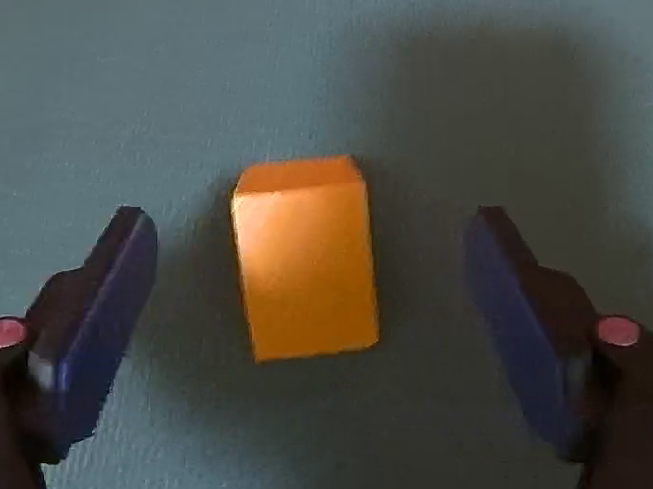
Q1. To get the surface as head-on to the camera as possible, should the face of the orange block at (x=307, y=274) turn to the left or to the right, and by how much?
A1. turn it left by 2°

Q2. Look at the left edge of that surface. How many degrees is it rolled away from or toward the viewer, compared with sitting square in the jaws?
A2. toward by 2°

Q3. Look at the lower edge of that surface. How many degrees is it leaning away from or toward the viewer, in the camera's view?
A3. away by 23°

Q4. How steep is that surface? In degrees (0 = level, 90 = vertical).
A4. 48°

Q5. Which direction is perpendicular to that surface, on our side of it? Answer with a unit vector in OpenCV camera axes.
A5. (0.06, 0.34, -0.94)

